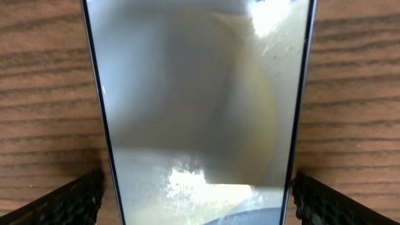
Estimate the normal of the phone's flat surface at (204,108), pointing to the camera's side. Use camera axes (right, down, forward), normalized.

(-0.02, 0.31, -0.95)

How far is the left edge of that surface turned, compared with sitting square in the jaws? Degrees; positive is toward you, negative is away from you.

-1

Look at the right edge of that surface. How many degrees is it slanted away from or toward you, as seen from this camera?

0 degrees.

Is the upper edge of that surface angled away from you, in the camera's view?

Nope.

